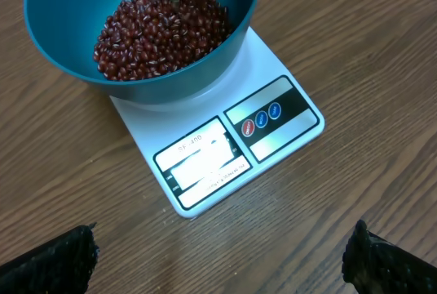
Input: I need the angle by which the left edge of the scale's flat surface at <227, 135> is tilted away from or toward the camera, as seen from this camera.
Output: 1° away
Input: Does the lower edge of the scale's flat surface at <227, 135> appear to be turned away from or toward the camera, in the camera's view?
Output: toward
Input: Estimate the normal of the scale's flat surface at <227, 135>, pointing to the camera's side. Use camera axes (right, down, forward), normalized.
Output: (-0.04, -0.24, -0.97)
